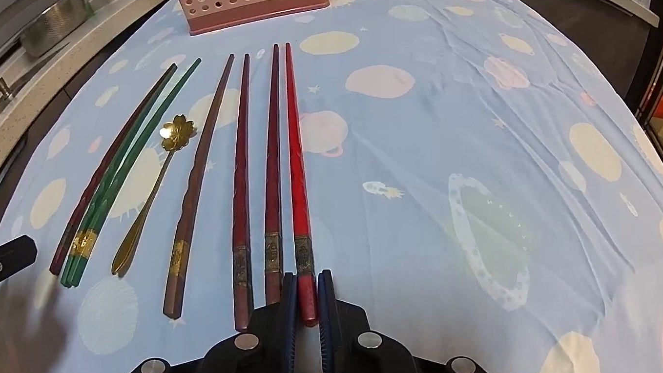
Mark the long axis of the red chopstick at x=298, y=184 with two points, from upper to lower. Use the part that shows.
x=287, y=43 and x=310, y=326
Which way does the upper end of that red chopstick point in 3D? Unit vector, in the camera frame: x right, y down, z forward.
[-0.13, -0.78, 0.61]
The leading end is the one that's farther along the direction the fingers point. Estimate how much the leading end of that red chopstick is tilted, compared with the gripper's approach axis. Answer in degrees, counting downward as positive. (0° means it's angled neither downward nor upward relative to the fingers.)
-41
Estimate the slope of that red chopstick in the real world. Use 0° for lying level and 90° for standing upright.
0 deg
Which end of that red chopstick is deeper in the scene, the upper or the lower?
the upper end
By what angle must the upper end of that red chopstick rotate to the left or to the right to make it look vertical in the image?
turn it 5 deg to the right
